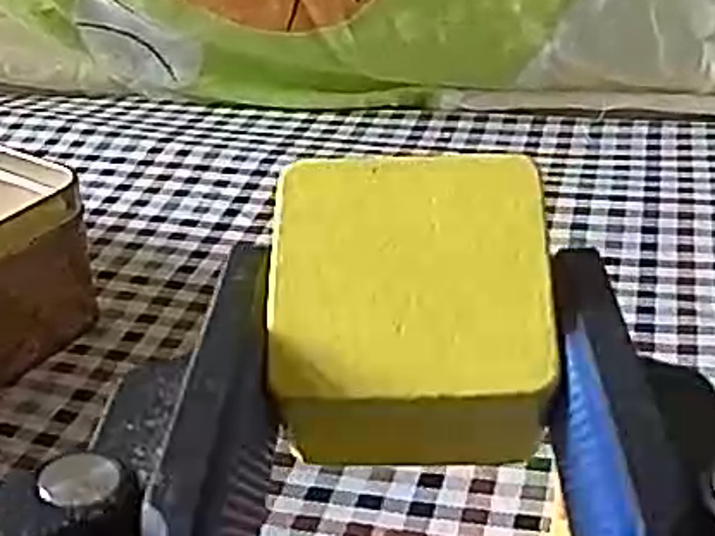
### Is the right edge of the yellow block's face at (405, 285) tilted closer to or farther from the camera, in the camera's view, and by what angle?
closer by 1 deg

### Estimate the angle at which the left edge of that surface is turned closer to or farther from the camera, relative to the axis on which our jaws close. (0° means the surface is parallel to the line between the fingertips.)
farther by 2 deg

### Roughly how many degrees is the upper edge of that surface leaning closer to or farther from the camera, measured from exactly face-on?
farther by 21 deg

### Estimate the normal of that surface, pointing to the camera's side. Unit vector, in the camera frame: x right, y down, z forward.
(-0.06, -0.38, -0.92)

